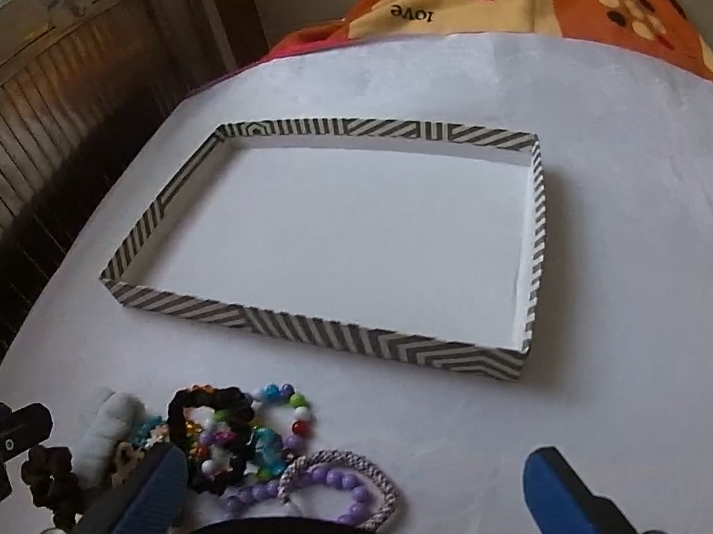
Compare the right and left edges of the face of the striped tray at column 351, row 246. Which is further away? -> the left edge
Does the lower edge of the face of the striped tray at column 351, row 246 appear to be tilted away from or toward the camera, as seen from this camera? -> toward the camera
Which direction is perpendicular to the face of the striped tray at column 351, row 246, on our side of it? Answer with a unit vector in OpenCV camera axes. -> x=-0.15, y=-0.65, z=-0.74
